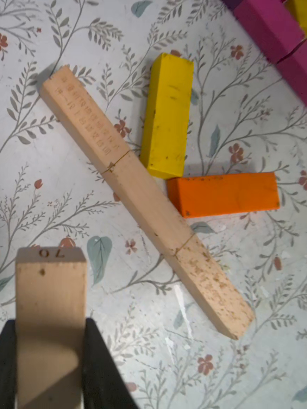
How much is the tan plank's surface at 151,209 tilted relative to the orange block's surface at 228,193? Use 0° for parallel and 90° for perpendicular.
1°
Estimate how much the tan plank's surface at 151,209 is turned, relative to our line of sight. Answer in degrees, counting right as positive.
33
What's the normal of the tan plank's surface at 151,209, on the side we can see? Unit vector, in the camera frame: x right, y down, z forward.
x=0.55, y=-0.09, z=-0.83
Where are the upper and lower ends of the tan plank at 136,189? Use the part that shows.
51,75 and 244,335
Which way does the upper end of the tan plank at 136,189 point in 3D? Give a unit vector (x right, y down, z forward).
x=-0.56, y=-0.77, z=-0.30
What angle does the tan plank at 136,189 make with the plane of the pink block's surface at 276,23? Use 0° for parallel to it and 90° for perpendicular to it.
1°
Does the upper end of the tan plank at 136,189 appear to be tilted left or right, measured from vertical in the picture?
left
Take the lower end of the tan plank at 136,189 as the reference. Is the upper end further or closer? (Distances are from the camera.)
closer
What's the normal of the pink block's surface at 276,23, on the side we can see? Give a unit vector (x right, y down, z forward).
x=0.50, y=-0.01, z=-0.87
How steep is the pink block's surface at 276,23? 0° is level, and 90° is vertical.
5°
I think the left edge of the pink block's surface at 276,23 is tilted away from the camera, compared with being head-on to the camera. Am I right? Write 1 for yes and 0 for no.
0
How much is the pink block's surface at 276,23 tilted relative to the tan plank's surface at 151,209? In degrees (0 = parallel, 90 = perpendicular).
6°
